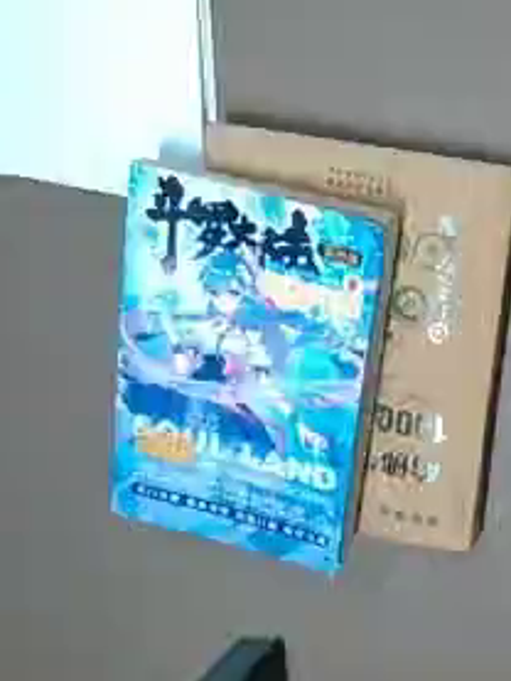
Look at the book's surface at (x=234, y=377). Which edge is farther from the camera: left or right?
The left edge.
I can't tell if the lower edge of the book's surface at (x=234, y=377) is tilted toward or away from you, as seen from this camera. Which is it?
Away from me.
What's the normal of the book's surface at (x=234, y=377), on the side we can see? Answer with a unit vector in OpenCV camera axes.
(-0.48, 0.27, -0.84)
